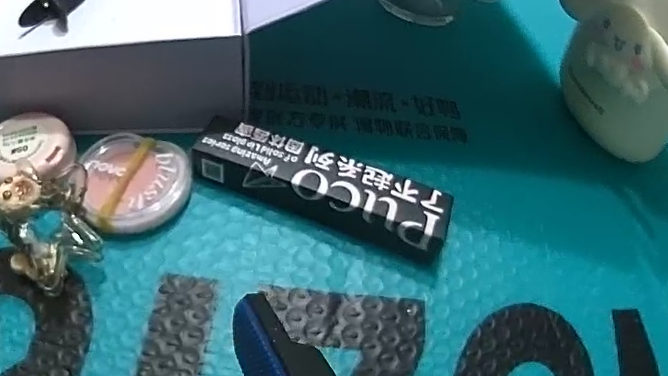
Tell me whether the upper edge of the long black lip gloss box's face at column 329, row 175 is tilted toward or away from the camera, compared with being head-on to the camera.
Away
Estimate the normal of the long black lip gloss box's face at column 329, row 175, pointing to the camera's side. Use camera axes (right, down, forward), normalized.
x=0.14, y=-0.62, z=-0.77
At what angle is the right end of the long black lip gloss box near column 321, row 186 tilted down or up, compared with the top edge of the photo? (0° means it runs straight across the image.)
Down by 21°
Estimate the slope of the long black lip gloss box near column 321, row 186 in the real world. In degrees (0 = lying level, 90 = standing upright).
2°
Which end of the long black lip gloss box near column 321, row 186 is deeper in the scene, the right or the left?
Left
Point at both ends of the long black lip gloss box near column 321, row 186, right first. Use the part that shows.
column 445, row 236 and column 195, row 139
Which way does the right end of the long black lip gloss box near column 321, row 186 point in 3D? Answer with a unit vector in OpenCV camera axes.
x=0.93, y=0.35, z=-0.11
